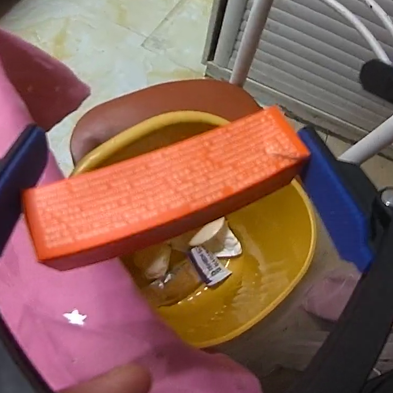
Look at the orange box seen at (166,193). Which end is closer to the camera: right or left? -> The left end
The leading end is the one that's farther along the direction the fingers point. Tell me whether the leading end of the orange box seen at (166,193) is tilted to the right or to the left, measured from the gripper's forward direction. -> To the right
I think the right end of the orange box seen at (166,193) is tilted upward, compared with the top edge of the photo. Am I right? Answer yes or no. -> Yes
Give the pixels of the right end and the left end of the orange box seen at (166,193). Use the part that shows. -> (299,130) and (28,238)
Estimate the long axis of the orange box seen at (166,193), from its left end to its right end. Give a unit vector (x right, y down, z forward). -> (0.88, -0.40, 0.24)
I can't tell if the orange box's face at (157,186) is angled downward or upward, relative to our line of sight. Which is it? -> Upward
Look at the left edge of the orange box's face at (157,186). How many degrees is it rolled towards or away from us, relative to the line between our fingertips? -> Towards us by 2°
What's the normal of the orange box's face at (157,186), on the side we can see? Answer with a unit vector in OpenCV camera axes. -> (0.11, -0.33, -0.94)
